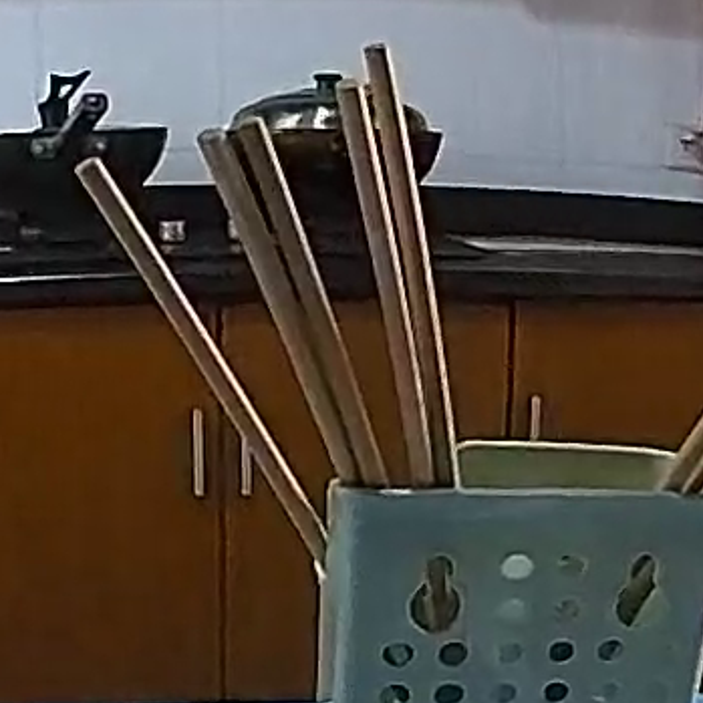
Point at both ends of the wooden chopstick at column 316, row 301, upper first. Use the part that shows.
column 247, row 118 and column 379, row 486

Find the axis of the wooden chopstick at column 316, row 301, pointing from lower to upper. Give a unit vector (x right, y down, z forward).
(-0.27, -0.83, -0.49)

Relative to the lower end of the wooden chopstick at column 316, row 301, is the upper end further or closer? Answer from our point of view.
closer

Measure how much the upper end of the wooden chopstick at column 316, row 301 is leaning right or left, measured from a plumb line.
left by 19°

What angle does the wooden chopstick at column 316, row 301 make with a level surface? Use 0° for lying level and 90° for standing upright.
61°

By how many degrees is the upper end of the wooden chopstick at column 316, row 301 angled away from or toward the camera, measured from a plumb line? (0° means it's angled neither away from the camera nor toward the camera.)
toward the camera by 23°

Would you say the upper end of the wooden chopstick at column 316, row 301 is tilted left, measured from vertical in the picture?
yes

